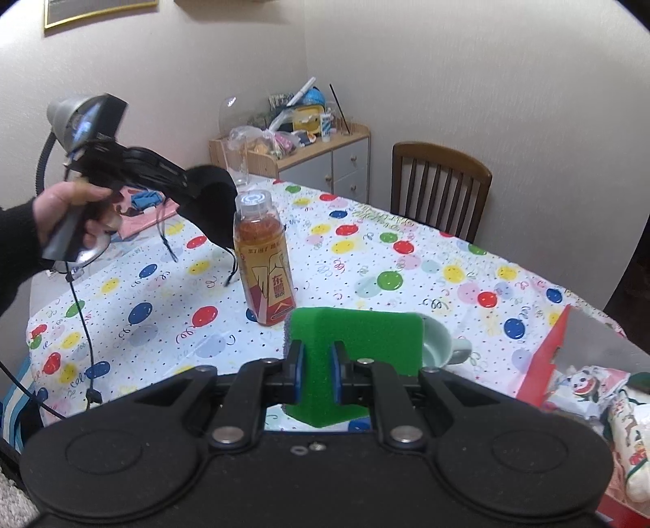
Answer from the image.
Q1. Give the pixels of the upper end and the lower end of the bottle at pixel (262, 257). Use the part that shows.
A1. (251, 190) and (275, 324)

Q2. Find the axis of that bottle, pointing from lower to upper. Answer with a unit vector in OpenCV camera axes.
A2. [-0.06, -0.87, -0.50]

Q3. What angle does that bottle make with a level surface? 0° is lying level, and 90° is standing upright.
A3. 83 deg

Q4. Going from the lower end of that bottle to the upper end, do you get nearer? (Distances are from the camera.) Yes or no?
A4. yes

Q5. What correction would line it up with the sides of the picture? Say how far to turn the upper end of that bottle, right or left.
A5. turn it right by 10 deg

